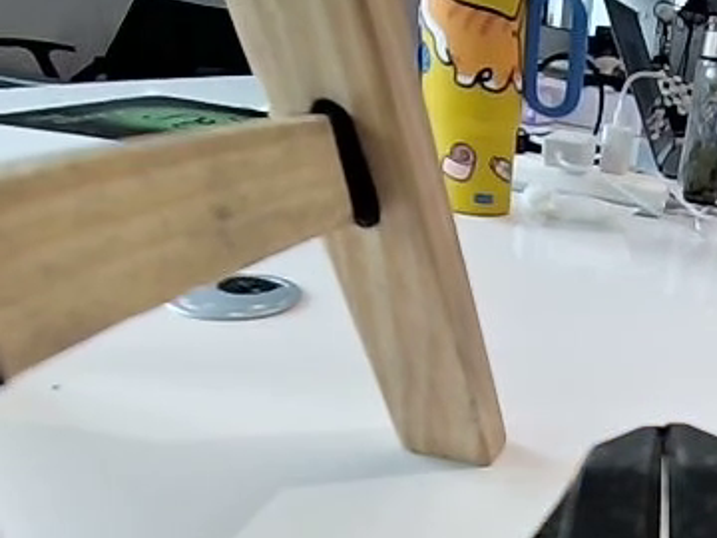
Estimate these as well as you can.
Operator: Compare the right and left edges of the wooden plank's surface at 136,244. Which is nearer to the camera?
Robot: the left edge
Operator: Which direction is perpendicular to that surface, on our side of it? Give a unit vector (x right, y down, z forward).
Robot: (0.80, 0.00, -0.59)
